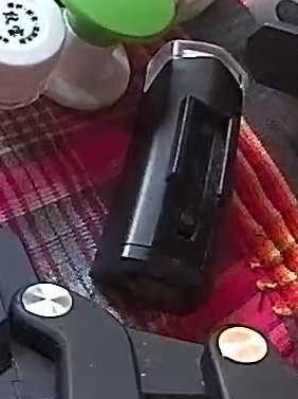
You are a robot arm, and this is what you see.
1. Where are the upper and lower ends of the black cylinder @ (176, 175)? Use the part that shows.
(200, 42) and (143, 306)
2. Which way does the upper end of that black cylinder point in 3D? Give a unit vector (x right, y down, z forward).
[0.20, -0.83, 0.53]
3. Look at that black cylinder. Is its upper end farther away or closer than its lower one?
farther away
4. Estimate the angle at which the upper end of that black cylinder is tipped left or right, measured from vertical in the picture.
12 deg right
